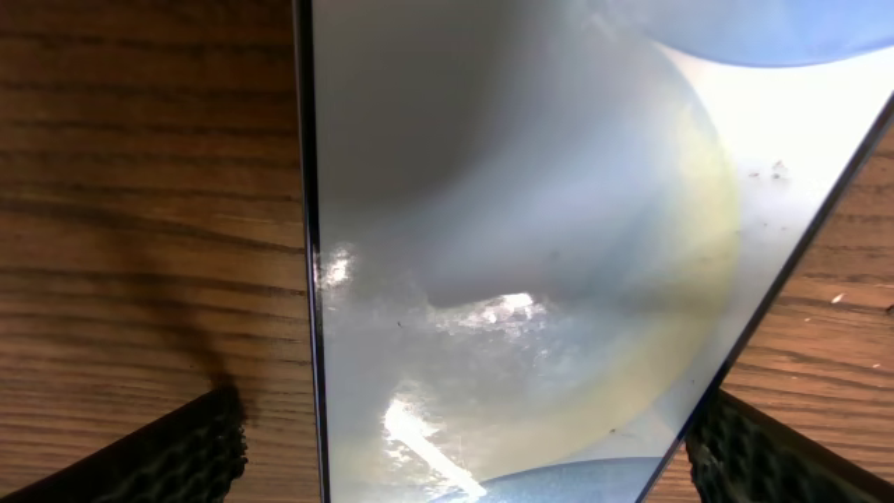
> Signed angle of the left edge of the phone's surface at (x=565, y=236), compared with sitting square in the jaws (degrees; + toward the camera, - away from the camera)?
1
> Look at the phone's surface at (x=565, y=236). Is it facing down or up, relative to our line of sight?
Down
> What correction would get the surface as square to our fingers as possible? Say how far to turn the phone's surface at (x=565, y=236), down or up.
Turn it up by 6 degrees
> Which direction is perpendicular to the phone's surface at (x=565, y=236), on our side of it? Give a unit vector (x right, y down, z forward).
[0.02, 0.53, -0.85]
